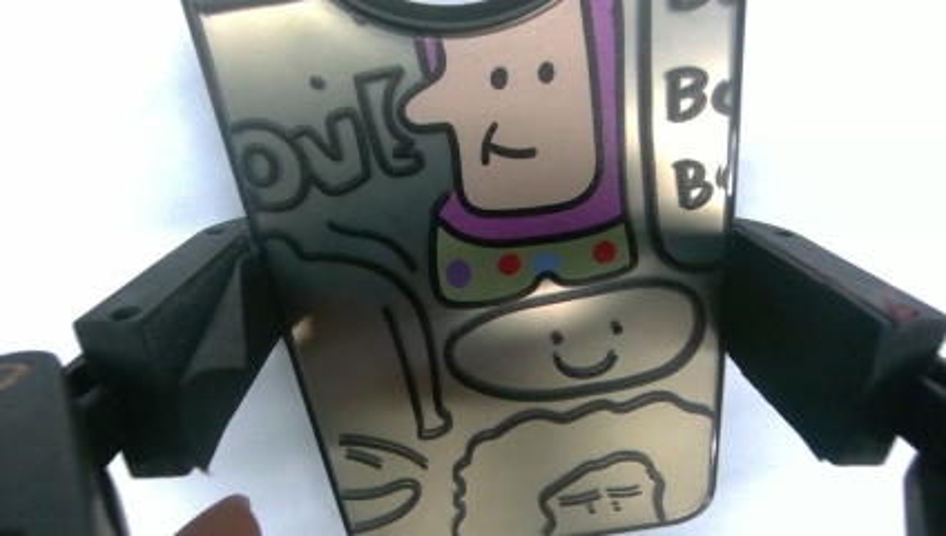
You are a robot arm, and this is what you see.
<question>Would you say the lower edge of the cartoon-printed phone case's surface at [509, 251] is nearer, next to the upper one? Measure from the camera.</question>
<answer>No.</answer>
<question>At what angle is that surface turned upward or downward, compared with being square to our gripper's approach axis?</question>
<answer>3 deg downward.</answer>
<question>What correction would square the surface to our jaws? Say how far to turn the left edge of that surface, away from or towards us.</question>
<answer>Turn it 2 deg away from us.</answer>
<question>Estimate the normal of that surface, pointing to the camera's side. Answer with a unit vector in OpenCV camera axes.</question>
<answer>[0.03, 0.35, -0.94]</answer>
